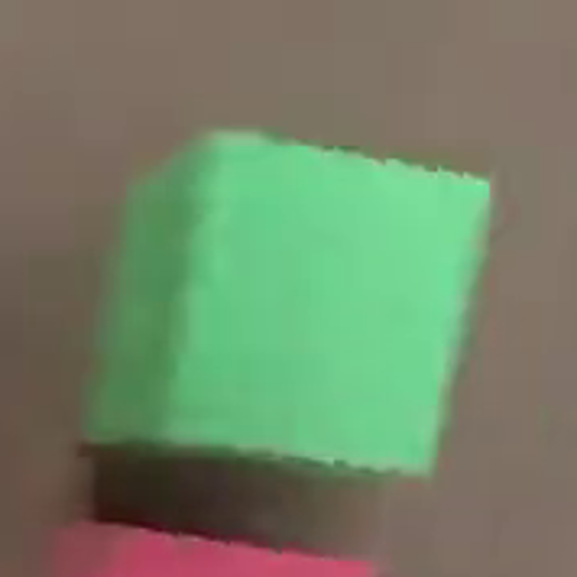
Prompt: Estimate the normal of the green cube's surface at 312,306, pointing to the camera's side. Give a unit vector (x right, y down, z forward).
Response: x=0.38, y=-0.13, z=-0.92

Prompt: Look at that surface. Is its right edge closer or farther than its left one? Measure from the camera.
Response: Farther

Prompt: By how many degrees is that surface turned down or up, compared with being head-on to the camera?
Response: Up by 7°

